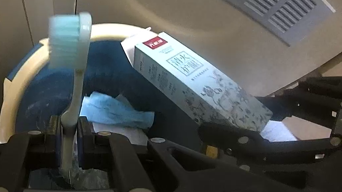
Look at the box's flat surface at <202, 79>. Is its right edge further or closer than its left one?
further

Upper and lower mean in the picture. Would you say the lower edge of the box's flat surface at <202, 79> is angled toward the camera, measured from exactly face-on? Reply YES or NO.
YES

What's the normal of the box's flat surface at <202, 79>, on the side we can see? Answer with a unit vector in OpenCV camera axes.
x=0.12, y=-0.65, z=-0.75

